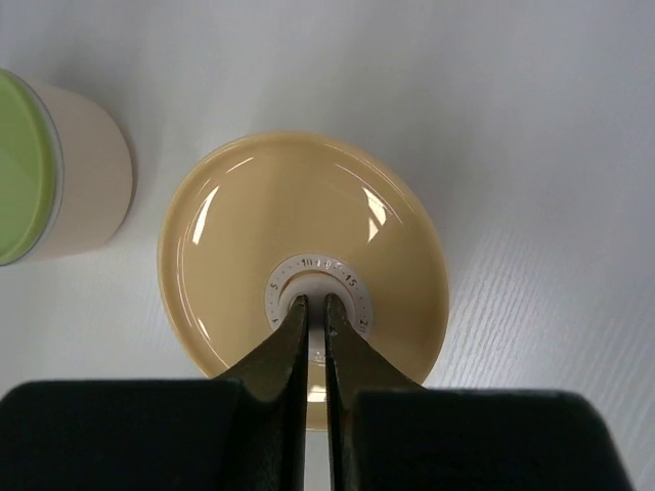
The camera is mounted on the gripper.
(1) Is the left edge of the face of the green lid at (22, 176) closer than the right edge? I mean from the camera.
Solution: no
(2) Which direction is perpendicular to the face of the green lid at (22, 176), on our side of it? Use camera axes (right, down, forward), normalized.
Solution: (-0.33, 0.10, -0.94)
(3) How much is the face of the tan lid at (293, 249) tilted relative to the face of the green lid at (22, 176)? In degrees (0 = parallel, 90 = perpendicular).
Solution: 13 degrees
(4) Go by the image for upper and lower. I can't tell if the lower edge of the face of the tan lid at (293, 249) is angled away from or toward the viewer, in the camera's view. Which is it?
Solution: away from the viewer
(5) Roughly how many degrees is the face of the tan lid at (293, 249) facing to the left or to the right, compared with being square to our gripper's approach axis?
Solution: to the left by 12 degrees
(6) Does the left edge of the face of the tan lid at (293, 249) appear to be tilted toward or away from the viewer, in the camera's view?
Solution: away from the viewer
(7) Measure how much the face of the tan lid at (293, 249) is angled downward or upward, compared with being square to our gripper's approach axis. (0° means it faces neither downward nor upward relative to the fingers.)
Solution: upward by 35 degrees
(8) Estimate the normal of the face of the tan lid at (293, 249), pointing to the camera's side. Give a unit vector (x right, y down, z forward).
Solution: (-0.17, 0.25, -0.95)
